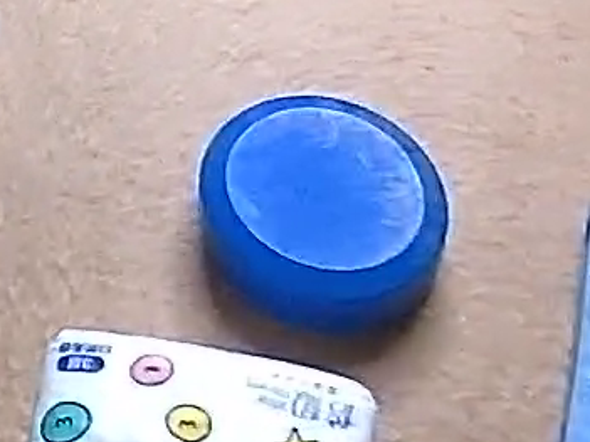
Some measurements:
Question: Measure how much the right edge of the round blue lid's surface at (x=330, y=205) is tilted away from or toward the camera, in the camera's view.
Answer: away by 7 deg

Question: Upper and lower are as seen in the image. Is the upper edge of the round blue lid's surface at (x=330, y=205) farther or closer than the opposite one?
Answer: farther

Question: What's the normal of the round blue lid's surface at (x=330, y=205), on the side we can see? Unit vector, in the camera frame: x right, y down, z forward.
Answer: [0.06, -0.60, -0.80]

